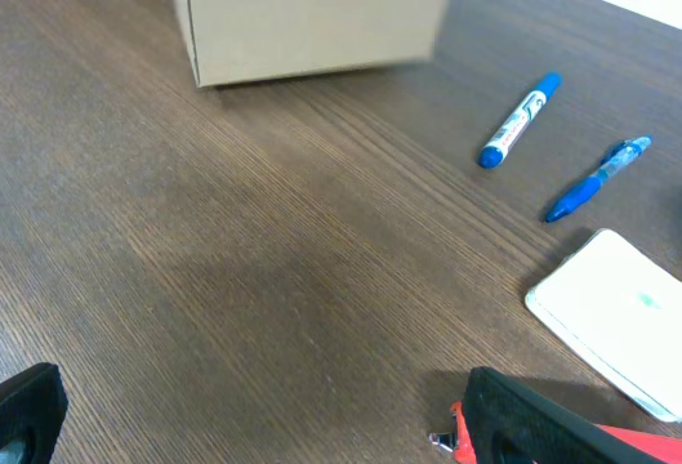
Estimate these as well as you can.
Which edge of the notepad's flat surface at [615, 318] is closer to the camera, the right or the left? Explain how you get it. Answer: Normal (right, down, forward): x=0.16, y=-0.57, z=-0.80
Result: left
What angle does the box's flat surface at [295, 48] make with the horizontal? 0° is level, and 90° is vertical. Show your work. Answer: Normal (right, down, forward): x=0.30, y=0.78, z=-0.55
Up: x=0.19, y=-0.59, z=-0.78
Result: 89 degrees
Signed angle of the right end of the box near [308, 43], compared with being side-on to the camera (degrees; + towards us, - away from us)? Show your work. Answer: Ends: right [443, 36]; left [180, 50]
Axis, left to right (right, down, forward): x=0.94, y=-0.13, z=0.33
Result: -18
